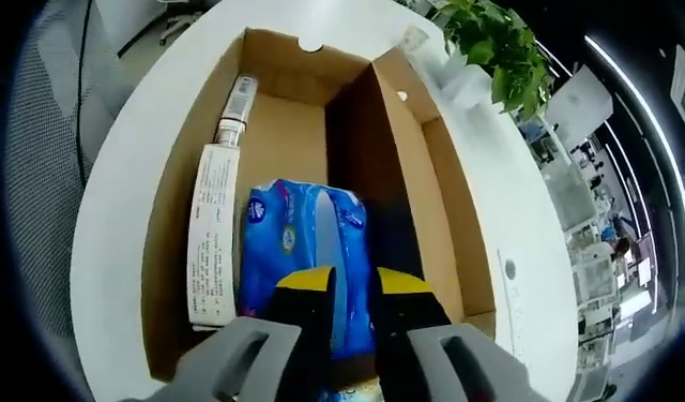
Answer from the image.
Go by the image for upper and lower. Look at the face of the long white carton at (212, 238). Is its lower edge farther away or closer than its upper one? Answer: Closer
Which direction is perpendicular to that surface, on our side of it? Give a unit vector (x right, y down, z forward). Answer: x=0.42, y=-0.40, z=-0.81
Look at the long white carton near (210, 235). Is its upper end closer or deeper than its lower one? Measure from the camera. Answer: Deeper
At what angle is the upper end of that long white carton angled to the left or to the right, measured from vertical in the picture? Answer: Right by 4°
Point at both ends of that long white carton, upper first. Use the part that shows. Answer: (223, 145) and (211, 327)
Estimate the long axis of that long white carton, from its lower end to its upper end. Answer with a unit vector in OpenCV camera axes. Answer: x=-0.12, y=-0.91, z=0.39
